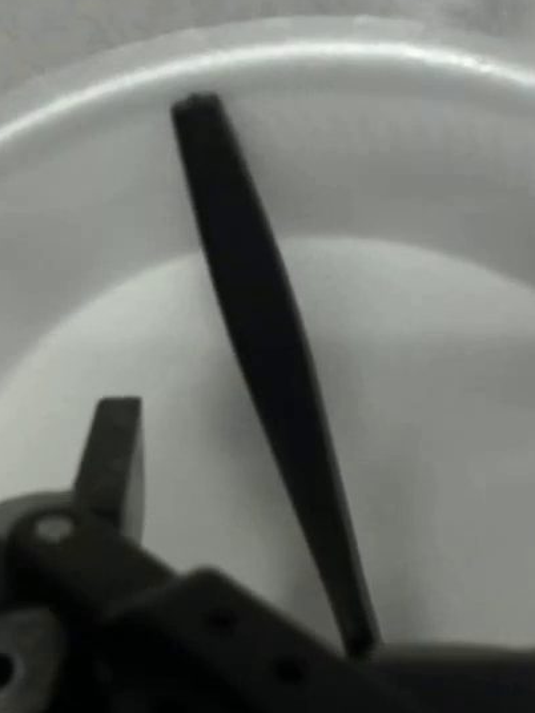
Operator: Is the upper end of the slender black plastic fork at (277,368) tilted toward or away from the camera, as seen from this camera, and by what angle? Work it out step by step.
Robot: Ends: upper (194,95); lower (365,654)
Axis, lower to upper (right, down, forward): (-0.27, -0.88, -0.38)
Result: toward the camera by 26°
